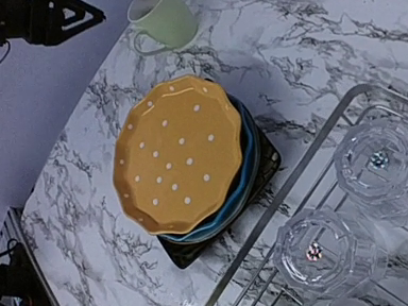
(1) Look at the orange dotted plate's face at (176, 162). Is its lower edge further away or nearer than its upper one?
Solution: nearer
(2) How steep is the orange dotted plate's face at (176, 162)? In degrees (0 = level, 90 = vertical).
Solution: 7 degrees
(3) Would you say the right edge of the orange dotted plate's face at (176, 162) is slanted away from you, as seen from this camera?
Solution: nope
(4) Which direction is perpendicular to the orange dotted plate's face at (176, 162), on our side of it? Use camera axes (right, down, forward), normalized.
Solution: (-0.53, -0.24, -0.81)
